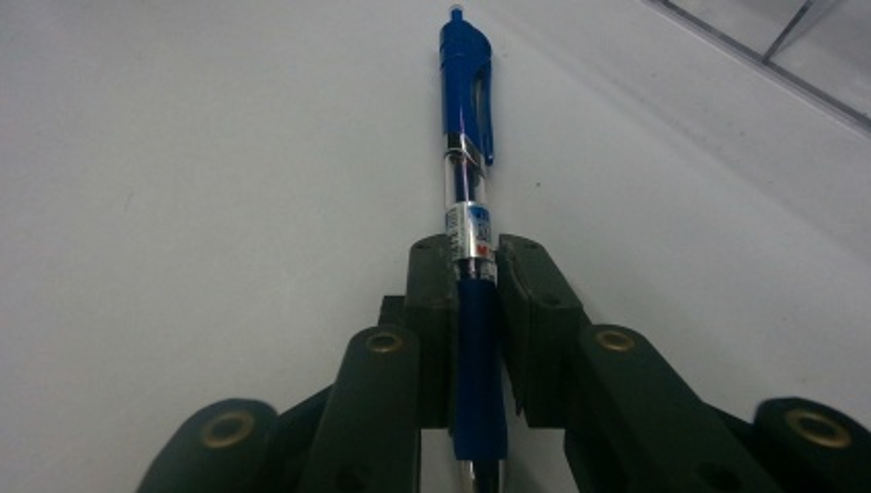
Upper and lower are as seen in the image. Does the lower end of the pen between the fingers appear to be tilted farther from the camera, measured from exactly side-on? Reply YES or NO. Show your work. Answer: Ends: lower (483, 492); upper (461, 6)
Axis, upper to lower (right, down, forward): [0.01, 0.92, -0.38]
Result: NO
